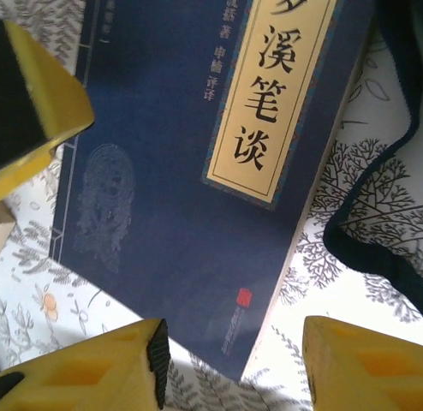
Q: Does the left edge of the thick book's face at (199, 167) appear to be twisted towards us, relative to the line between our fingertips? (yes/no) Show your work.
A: Normal (right, down, forward): [-0.48, 0.13, -0.87]
Line between the fingertips: [1.00, -0.02, -0.06]
Result: no
